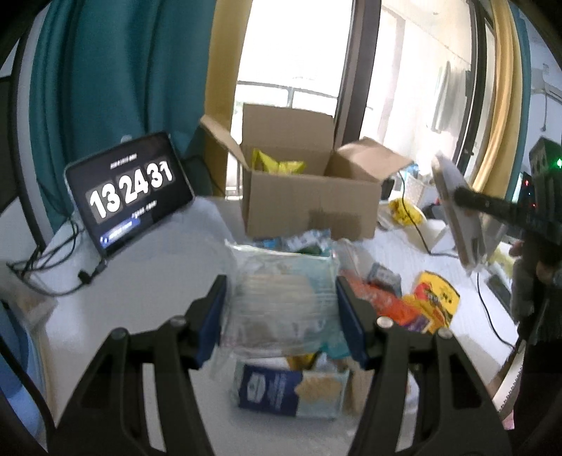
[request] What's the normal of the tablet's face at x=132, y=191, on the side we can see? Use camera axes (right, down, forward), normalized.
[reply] (0.85, -0.11, -0.52)
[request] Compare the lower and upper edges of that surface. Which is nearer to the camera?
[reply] lower
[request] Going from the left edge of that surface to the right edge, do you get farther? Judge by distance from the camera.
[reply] yes
